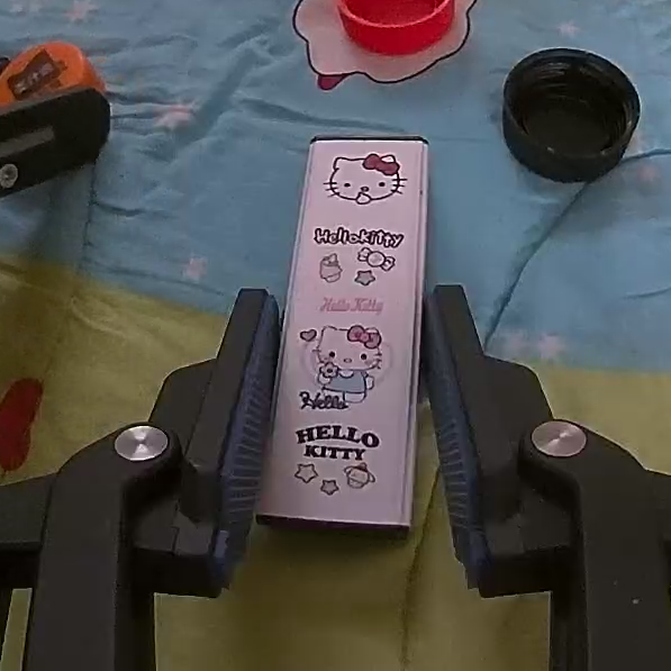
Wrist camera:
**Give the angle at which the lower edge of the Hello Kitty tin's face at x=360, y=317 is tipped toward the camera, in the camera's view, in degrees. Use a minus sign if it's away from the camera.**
25

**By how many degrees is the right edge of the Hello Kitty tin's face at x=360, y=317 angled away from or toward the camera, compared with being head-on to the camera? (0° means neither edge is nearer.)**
toward by 5°

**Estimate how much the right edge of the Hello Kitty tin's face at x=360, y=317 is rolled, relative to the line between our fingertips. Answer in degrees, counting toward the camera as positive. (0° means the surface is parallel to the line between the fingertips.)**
5

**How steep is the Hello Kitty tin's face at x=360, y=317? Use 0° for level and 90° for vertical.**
2°

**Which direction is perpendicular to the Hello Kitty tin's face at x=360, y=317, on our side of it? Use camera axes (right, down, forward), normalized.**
x=-0.11, y=-0.40, z=-0.91

